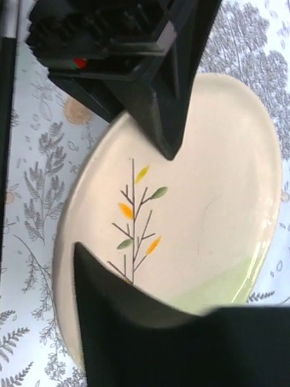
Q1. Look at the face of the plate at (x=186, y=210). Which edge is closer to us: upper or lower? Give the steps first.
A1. Normal (right, down, forward): (0.68, 0.20, -0.70)
Result: the upper edge

